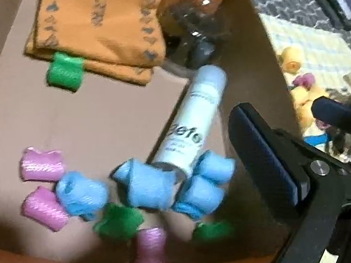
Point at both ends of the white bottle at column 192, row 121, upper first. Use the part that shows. column 215, row 65 and column 167, row 175
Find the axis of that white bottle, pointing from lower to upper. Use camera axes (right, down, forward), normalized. (0.35, -0.76, 0.55)
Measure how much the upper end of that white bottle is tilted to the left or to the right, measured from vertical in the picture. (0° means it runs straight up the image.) right by 23 degrees
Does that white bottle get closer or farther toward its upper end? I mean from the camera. farther
